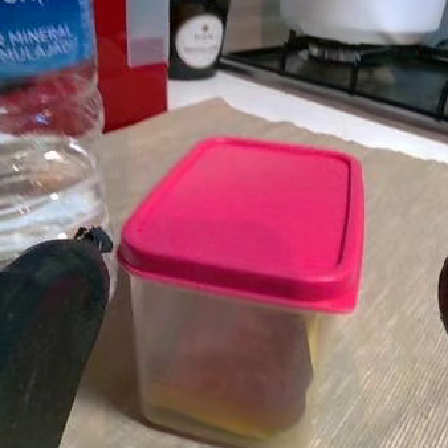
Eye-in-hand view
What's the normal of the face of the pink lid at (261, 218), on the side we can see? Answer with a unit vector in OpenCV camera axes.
(0.07, -0.88, -0.47)
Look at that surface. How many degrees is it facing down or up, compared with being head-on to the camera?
up by 63°
